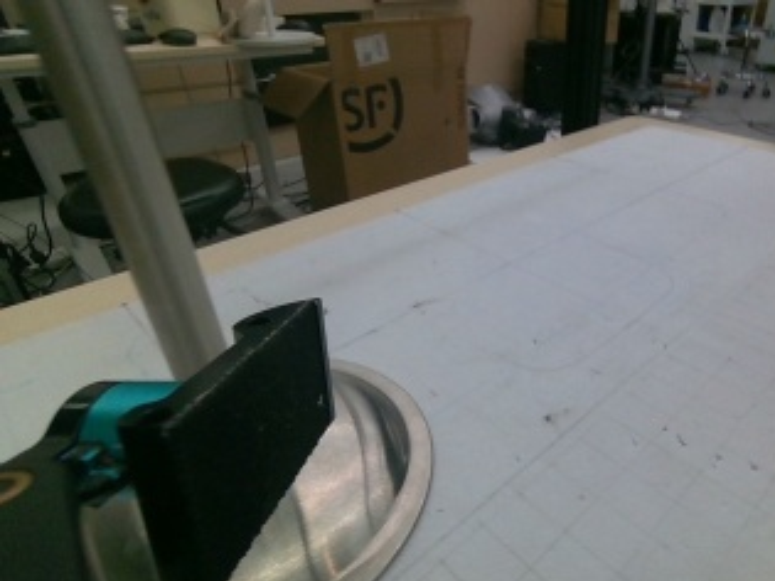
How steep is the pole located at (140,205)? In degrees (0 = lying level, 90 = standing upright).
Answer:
89 degrees
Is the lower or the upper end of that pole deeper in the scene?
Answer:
The lower end
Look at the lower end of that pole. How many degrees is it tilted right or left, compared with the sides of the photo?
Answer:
20 degrees right
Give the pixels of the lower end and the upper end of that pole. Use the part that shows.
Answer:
(201,372) and (65,0)
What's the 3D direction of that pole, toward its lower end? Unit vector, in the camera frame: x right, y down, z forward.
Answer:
(0.10, 0.86, 0.49)
